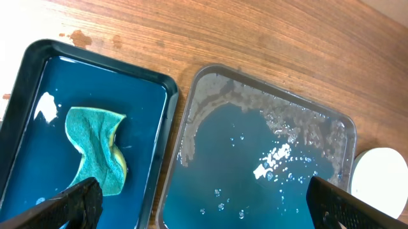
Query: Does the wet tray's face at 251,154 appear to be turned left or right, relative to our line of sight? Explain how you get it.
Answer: Normal (right, down, forward): x=0.35, y=-0.02, z=-0.94
Result: right
